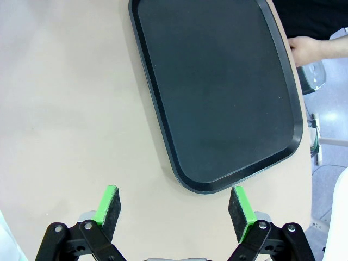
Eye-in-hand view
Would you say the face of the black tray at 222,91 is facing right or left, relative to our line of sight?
right
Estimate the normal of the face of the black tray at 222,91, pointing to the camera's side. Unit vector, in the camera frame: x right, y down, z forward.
[0.24, 0.04, -0.97]
